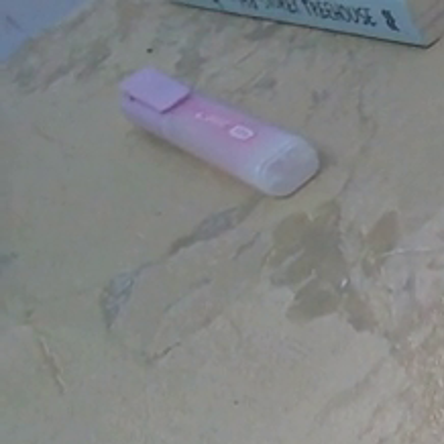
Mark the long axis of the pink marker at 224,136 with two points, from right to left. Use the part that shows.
313,179 and 121,85
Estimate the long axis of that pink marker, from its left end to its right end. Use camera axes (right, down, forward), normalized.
x=0.45, y=0.26, z=-0.85
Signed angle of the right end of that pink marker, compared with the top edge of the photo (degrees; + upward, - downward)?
-26
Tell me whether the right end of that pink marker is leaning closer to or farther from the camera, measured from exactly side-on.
closer
